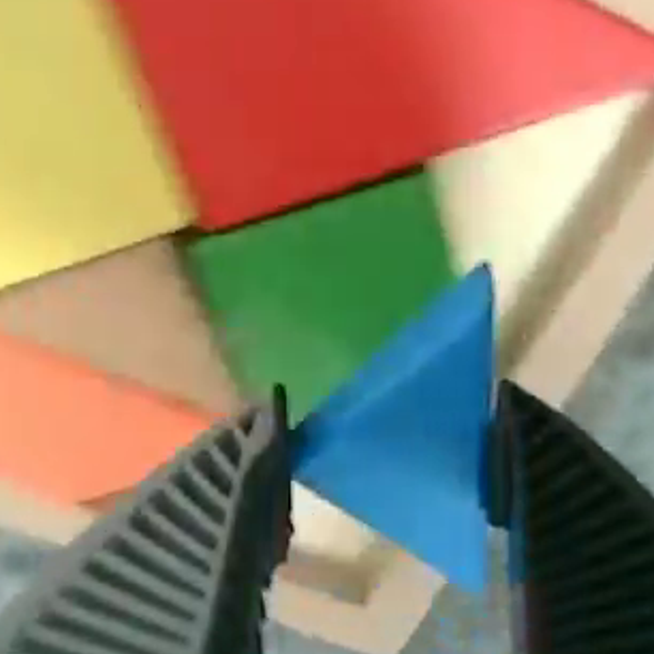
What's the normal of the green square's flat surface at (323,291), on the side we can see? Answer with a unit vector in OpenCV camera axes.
x=-0.05, y=0.48, z=-0.88
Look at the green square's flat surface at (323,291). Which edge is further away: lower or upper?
The lower edge.
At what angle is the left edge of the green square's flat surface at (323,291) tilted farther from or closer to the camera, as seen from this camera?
4 degrees farther from the camera.
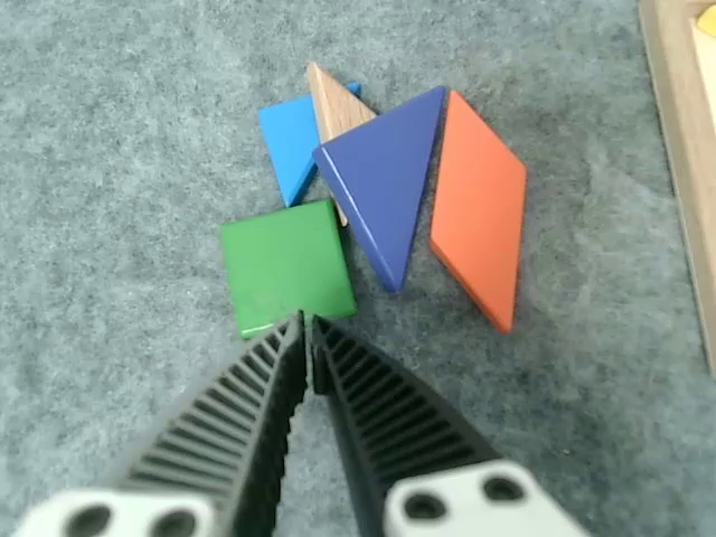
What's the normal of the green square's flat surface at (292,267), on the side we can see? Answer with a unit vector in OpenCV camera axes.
x=-0.14, y=-0.18, z=-0.97
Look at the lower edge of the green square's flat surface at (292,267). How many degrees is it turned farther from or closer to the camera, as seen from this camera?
11 degrees closer to the camera.
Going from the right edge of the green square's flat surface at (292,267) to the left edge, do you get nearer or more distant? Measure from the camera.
More distant.
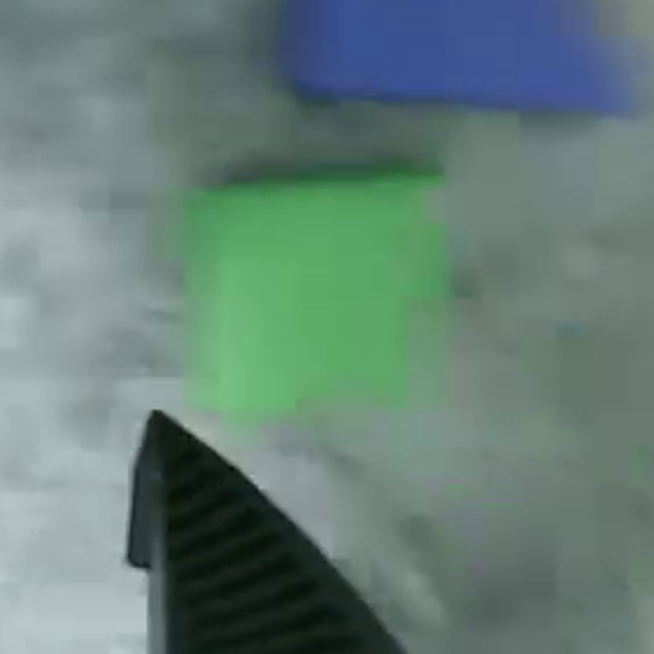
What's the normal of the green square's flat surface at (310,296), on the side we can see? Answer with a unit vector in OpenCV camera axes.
x=0.36, y=0.33, z=-0.87
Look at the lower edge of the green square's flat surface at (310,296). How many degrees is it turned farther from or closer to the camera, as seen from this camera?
19 degrees farther from the camera.
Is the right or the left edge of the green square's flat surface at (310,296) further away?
The right edge.
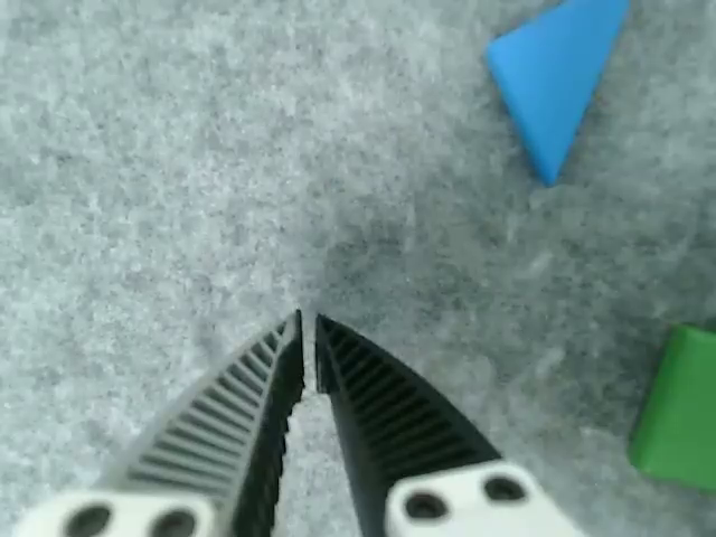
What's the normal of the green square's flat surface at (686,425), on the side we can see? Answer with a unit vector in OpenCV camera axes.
x=-0.38, y=0.08, z=-0.92
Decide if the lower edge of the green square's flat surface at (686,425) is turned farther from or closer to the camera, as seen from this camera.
Farther from the camera.
